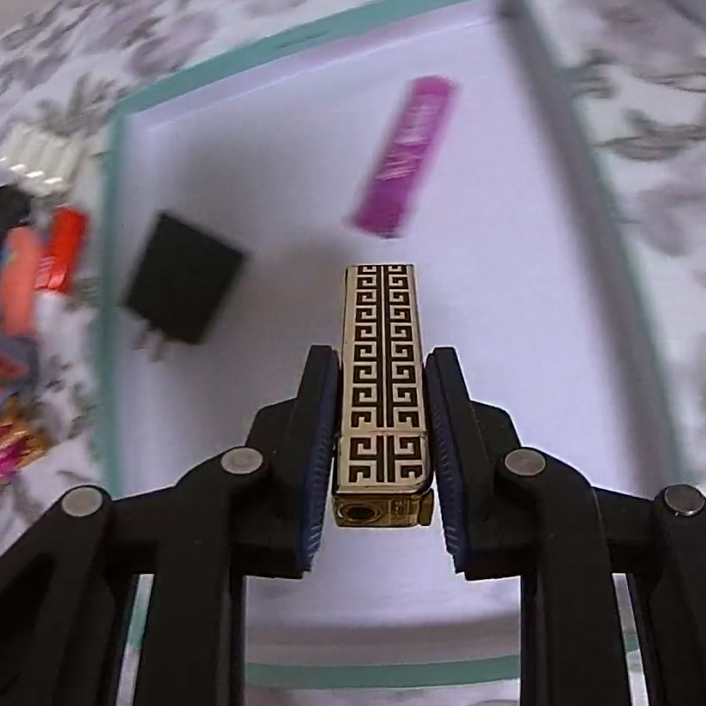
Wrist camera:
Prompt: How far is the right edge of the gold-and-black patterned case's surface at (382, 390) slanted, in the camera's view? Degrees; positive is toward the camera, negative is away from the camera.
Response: 1

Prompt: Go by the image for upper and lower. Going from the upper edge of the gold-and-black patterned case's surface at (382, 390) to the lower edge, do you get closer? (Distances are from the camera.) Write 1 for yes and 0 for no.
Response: 1

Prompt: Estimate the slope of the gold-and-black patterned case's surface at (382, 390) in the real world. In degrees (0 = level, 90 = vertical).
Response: 40 deg

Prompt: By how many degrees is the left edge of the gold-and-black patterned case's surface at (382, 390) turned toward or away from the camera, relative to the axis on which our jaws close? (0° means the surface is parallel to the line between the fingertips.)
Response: away by 1 deg

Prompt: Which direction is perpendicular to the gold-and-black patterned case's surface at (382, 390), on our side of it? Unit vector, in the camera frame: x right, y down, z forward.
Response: x=-0.04, y=-0.72, z=-0.70

